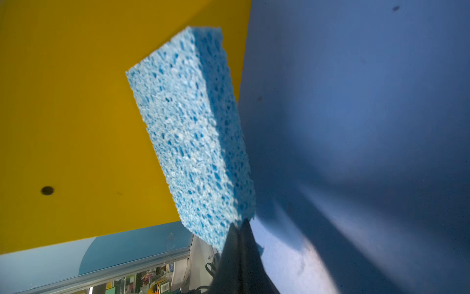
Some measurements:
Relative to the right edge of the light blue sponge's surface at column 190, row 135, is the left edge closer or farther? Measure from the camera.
Farther
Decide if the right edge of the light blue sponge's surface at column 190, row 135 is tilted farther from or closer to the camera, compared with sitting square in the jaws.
Closer to the camera
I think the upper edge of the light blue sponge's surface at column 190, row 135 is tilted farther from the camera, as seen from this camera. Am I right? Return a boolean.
False
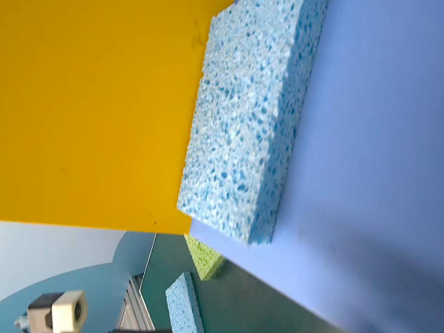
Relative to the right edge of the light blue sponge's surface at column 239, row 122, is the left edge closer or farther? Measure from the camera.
Farther
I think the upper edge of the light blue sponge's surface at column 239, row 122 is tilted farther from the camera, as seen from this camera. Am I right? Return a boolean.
True
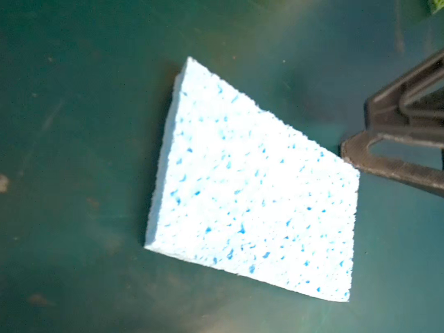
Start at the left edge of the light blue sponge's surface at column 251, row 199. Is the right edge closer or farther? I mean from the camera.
Farther
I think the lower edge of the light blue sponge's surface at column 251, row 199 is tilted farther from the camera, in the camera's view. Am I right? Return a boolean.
False
